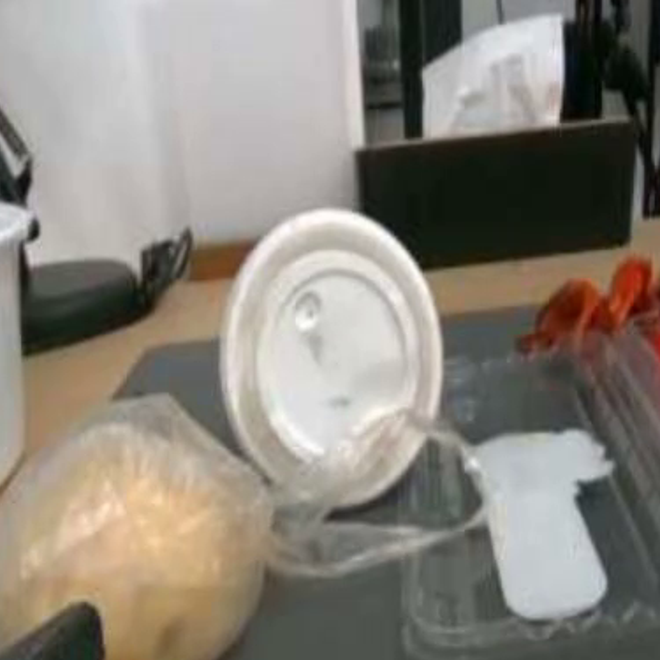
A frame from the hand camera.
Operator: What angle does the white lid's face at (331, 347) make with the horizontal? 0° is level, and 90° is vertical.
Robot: 66 degrees
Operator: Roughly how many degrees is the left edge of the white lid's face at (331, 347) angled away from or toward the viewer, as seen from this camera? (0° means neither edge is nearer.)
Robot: 8 degrees toward
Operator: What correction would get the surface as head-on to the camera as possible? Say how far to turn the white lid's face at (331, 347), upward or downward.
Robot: turn it 8 degrees down
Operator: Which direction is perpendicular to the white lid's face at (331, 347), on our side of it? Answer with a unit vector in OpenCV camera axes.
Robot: (0.13, -0.16, -0.98)
